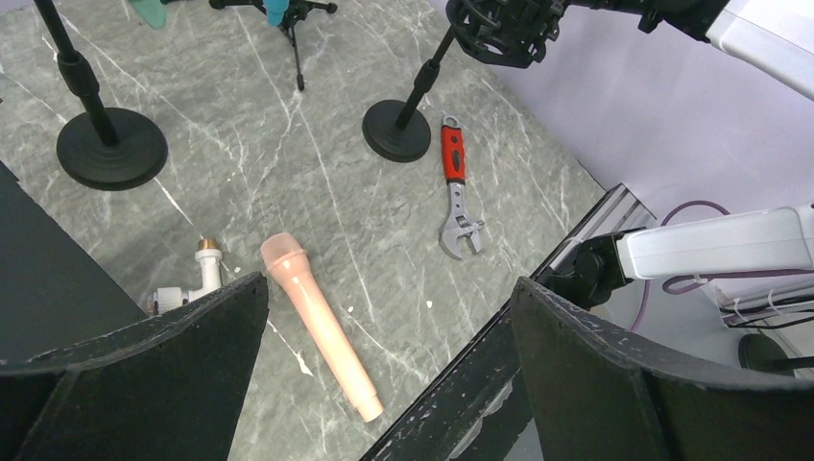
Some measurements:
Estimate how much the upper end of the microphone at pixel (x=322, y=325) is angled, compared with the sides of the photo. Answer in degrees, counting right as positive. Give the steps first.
Ends: upper (x=272, y=236); lower (x=375, y=418)
Result: -29
